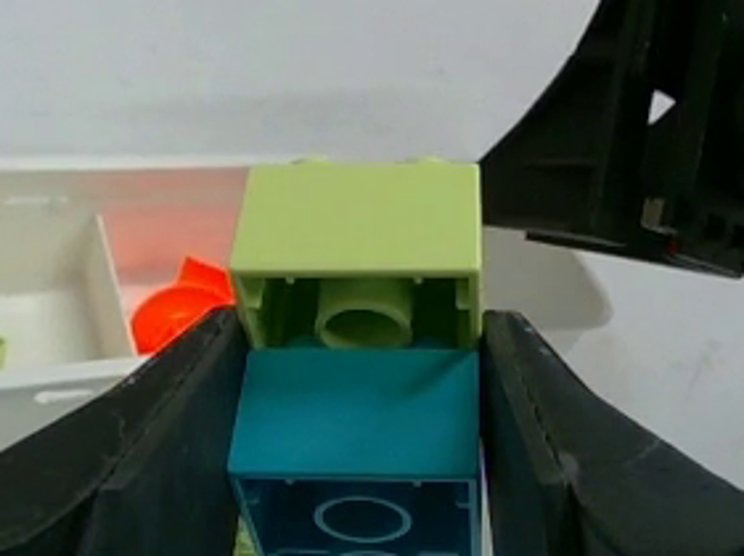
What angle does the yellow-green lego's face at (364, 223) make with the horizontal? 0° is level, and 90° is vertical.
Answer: 23°
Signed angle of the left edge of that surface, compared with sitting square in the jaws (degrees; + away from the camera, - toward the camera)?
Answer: 3
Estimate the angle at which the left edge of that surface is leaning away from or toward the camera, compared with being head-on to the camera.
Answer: 7° away
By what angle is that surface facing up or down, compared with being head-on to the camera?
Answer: 45° up
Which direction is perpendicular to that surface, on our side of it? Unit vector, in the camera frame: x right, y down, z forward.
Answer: [-0.09, -0.67, -0.74]
